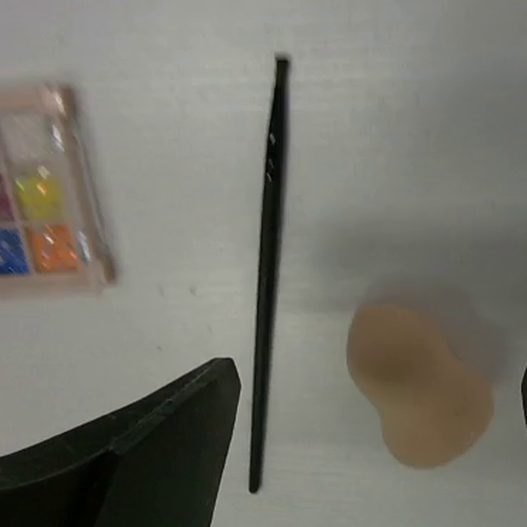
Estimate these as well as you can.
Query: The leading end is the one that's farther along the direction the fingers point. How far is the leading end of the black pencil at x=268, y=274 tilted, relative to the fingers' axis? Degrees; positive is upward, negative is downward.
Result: 60
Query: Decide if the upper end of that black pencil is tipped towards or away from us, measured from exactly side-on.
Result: towards
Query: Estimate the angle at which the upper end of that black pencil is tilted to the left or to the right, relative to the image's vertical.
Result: 4 degrees right
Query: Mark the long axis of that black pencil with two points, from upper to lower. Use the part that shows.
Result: x=282, y=54 and x=254, y=492
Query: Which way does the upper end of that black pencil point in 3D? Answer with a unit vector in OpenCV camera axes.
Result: [0.06, -0.95, -0.29]
